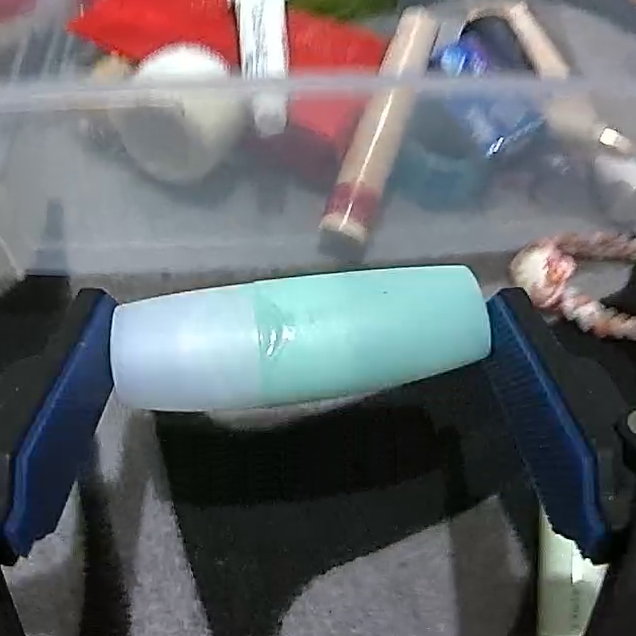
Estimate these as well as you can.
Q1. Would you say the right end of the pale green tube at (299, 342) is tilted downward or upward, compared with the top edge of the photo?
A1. upward

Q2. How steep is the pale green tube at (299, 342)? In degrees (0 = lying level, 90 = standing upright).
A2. 3 deg

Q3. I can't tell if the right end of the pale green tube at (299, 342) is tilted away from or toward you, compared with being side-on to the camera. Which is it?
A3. away from me

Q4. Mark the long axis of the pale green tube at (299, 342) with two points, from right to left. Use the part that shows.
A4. (486, 309) and (111, 363)

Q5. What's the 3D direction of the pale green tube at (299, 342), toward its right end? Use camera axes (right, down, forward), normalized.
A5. [0.97, -0.14, 0.18]

